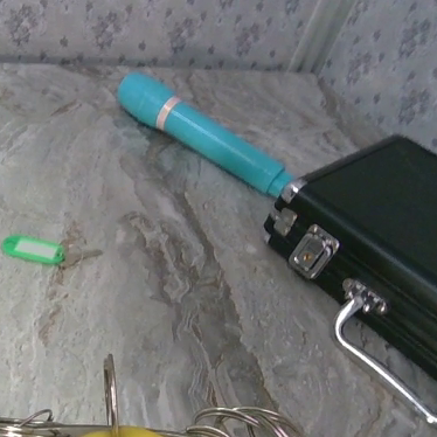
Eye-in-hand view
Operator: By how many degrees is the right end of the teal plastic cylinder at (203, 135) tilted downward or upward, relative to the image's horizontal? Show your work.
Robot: Ends: right (285, 188); left (120, 83)
Result: 33 deg down
